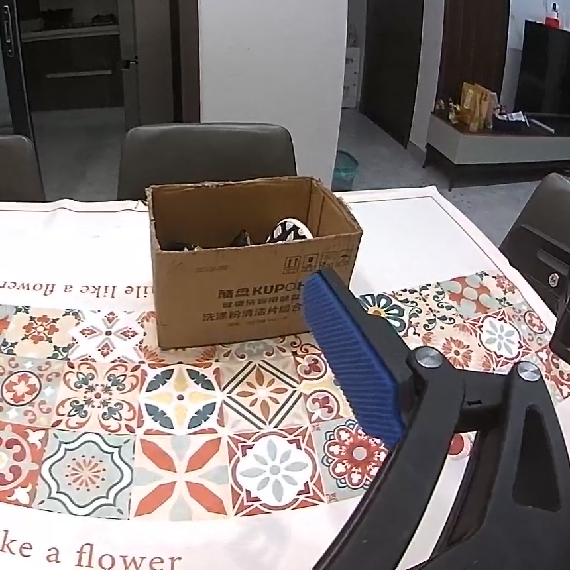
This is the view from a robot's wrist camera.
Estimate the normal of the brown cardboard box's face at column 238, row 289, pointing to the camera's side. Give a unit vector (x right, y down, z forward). (0.30, 0.66, -0.69)
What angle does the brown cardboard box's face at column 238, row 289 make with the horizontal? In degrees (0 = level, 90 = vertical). 90°.
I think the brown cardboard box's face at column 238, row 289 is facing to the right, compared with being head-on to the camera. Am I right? Yes.
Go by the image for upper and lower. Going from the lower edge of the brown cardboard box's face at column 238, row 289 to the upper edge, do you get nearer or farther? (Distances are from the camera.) Nearer.
